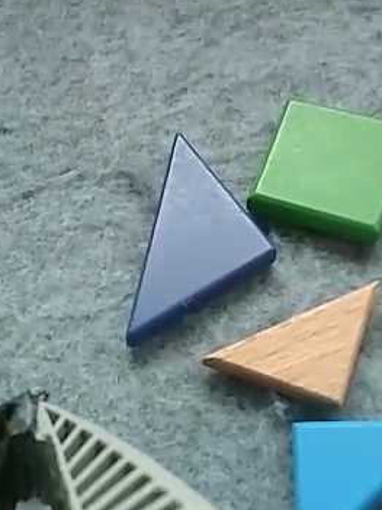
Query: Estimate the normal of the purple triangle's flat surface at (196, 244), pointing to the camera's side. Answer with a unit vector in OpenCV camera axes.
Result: x=-0.02, y=-0.44, z=-0.90
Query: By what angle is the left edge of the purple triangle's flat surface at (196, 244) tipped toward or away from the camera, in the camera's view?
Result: 1 degree away.
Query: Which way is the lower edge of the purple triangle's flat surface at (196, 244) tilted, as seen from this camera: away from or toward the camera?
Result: Toward.
